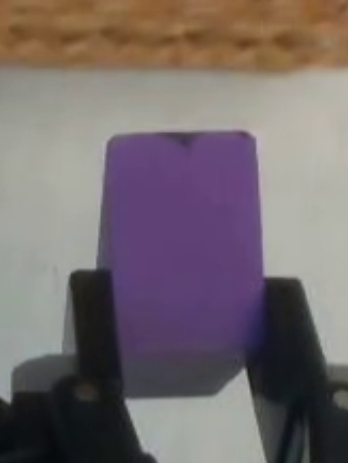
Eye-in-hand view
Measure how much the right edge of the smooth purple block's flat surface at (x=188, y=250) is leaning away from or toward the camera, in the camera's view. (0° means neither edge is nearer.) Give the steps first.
Normal (right, down, forward): [0.08, -0.34, -0.93]
Result: 6° away
